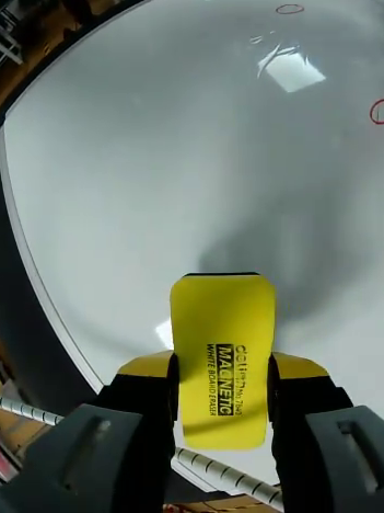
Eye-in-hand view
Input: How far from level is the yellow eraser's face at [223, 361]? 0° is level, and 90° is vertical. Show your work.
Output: Normal (right, down, forward): x=-0.17, y=-0.01, z=-0.99
Up: x=-0.22, y=0.04, z=-0.98
Result: 4 degrees
